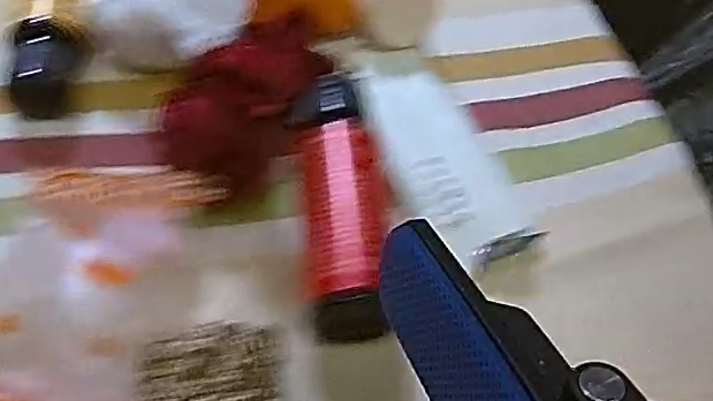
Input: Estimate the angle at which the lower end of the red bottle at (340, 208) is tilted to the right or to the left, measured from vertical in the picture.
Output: To the right by 4 degrees.
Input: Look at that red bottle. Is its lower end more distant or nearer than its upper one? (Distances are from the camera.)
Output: Nearer.
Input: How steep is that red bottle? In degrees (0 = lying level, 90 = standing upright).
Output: 3 degrees.
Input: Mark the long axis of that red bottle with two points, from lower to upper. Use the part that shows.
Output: (346, 342) and (328, 74)
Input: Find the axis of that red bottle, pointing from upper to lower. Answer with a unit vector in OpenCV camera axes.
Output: x=0.09, y=0.85, z=-0.52
